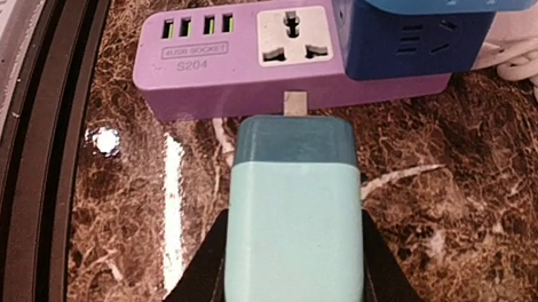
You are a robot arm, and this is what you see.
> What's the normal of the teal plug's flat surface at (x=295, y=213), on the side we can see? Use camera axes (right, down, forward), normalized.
[-0.04, -0.45, -0.89]
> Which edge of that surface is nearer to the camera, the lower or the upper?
the lower edge
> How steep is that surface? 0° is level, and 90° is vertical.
5°
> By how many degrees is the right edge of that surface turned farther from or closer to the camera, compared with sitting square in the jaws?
farther from the camera by 1°
